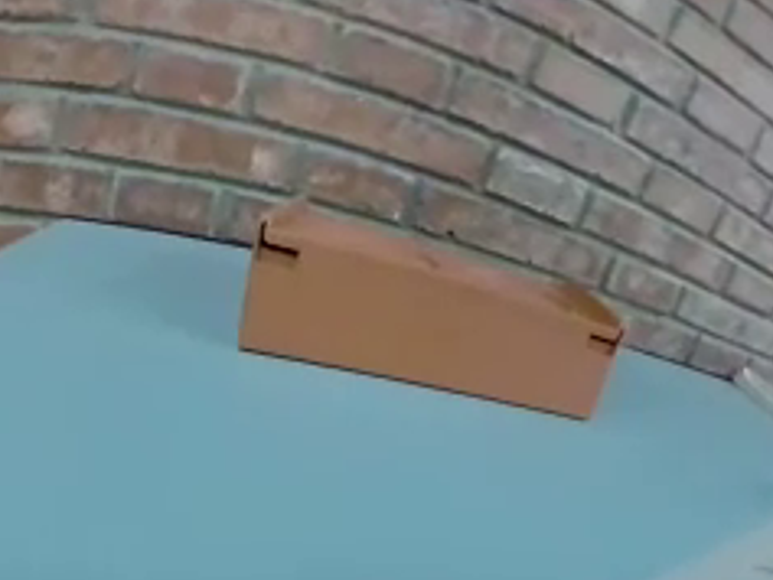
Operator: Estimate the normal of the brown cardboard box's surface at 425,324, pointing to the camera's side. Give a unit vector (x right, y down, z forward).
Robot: [-0.01, 0.25, -0.97]
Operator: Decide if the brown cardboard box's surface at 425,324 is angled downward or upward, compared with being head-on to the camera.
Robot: down
